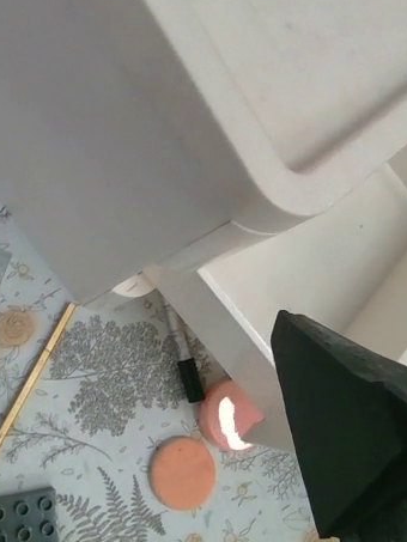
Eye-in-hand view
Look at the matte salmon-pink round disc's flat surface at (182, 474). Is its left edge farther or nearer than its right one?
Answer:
nearer
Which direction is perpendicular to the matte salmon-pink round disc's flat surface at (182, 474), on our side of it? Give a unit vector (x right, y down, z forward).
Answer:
x=0.46, y=-0.21, z=-0.86
